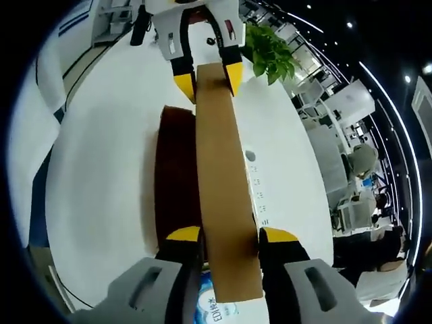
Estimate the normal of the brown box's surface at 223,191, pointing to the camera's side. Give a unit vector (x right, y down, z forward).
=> (-0.10, -0.39, -0.92)
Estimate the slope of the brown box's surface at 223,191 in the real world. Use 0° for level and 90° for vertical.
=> 33 degrees
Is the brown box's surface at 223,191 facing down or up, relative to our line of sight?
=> up
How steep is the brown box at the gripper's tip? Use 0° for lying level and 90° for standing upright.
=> 1 degree
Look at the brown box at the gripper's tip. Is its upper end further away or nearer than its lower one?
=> further away
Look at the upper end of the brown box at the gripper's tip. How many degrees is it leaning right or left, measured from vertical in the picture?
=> left by 6 degrees
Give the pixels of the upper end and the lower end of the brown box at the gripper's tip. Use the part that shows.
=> 210,64 and 236,301
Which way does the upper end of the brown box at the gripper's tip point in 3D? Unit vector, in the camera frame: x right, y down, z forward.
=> (-0.09, -0.91, 0.40)
